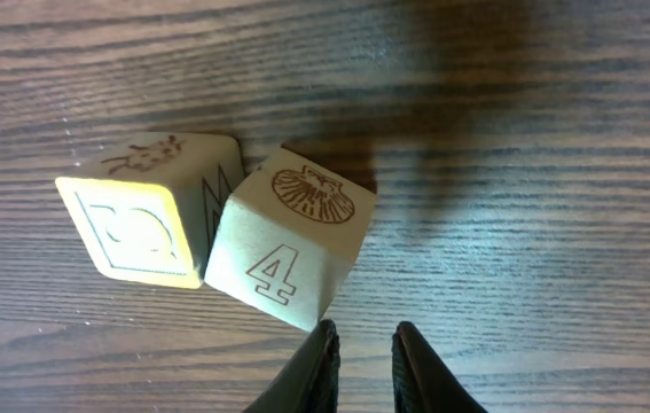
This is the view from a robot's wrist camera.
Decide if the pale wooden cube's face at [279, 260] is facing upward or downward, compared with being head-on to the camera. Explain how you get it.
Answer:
Normal (right, down, forward): (-0.23, 0.40, -0.89)
Result: Down
